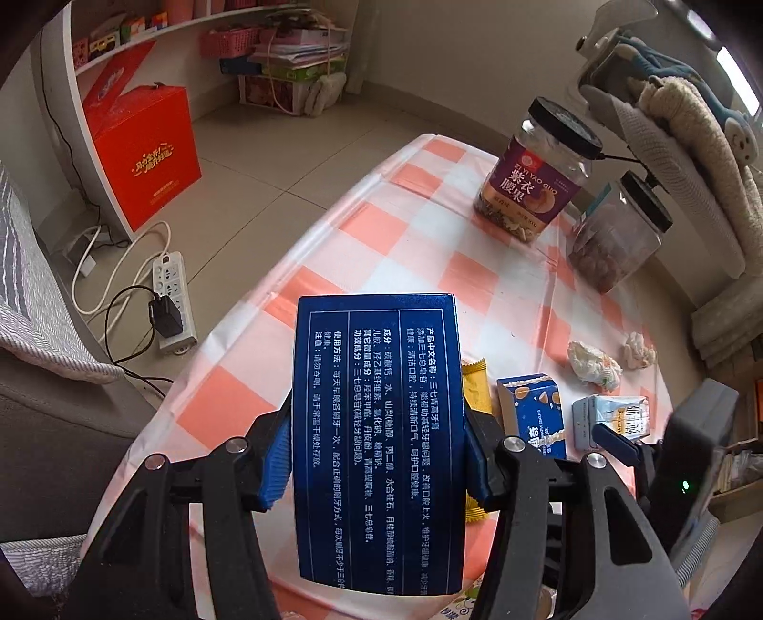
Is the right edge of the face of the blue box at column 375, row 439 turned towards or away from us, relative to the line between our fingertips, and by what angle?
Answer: 2° towards.
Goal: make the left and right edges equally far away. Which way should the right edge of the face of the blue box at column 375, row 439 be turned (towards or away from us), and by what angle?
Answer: Turn it 1° away from us.
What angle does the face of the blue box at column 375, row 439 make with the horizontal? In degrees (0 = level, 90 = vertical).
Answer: 15°.
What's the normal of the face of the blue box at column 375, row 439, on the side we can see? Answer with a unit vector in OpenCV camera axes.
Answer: [-0.01, -0.35, -0.94]
